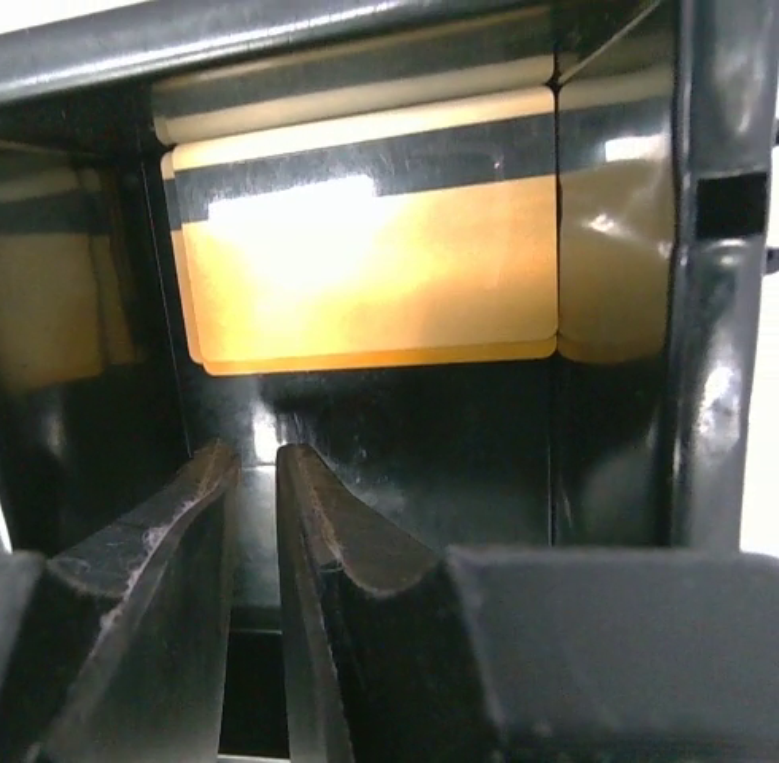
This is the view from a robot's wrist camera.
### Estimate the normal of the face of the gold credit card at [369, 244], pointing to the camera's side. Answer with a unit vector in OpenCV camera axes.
x=-0.05, y=0.29, z=-0.95

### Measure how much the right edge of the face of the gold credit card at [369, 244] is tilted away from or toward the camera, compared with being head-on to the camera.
Toward the camera by 4 degrees

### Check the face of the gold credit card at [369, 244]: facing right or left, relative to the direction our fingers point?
Left

